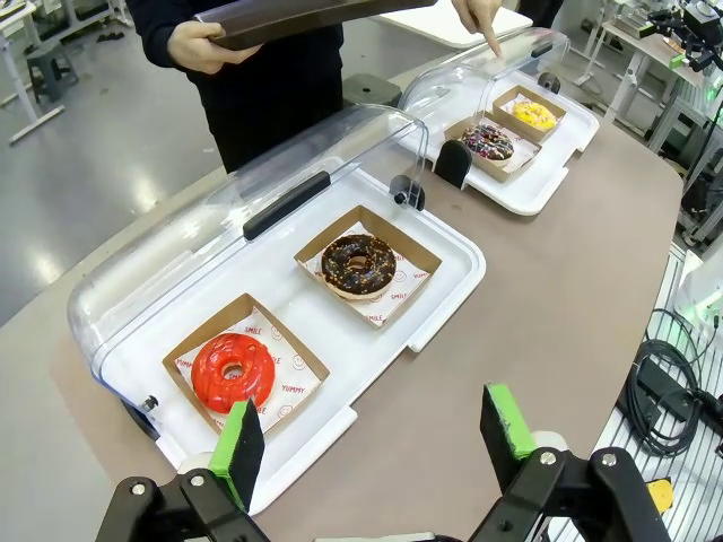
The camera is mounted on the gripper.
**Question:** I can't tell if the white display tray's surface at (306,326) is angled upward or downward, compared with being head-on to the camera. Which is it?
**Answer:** up

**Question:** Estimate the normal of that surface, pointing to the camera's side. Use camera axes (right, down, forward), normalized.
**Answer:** (0.07, -0.57, -0.82)

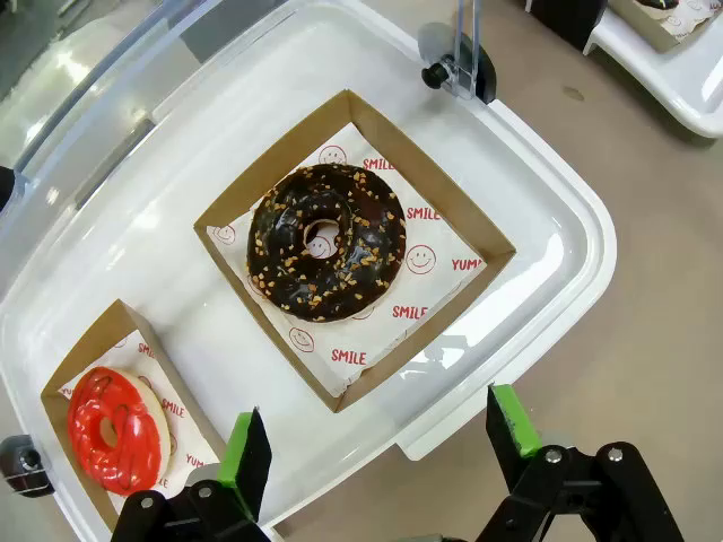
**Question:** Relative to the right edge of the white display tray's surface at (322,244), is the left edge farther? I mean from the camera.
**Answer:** yes

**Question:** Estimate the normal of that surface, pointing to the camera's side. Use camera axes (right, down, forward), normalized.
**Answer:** (-0.16, -0.17, -0.97)

